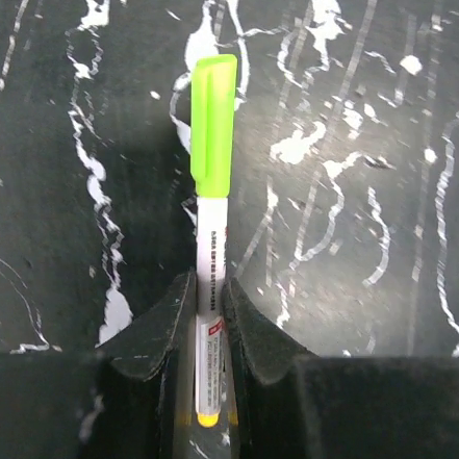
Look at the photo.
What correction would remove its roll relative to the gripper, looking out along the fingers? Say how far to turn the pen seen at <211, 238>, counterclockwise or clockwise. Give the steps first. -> Ends: upper <215, 54>; lower <208, 426>
Axis, lower to upper (right, down, forward): x=0.04, y=-0.90, z=-0.44
Fingers: x=-0.02, y=-0.76, z=0.65
Result: Turn it counterclockwise by 1°.
